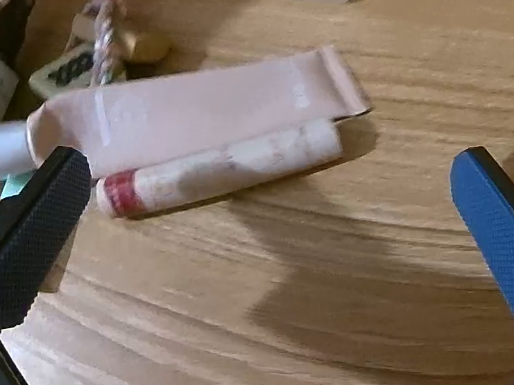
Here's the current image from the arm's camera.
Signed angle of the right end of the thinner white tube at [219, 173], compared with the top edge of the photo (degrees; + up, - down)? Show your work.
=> Ends: right [340, 135]; left [97, 203]
Result: 16
